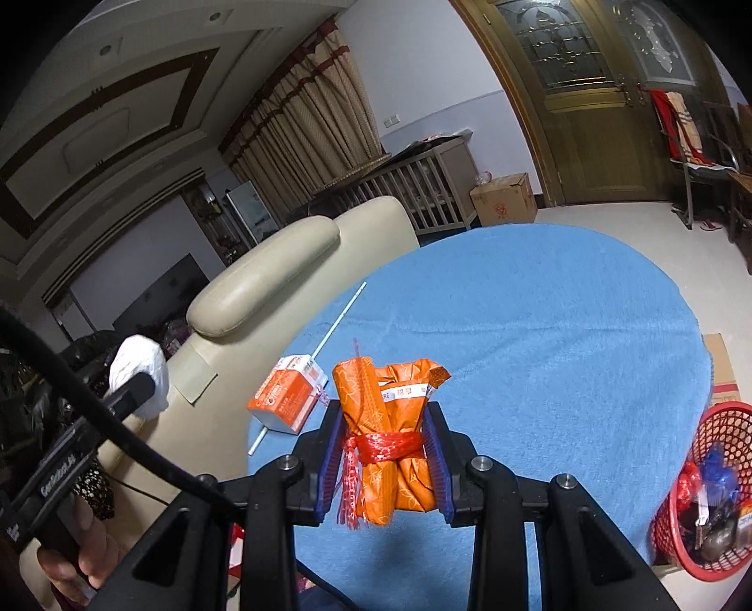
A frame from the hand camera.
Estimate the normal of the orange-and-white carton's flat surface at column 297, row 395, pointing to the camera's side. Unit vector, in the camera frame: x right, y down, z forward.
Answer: x=0.82, y=-0.19, z=-0.54
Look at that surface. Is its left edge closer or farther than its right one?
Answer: closer
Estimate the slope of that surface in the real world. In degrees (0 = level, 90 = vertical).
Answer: 89 degrees
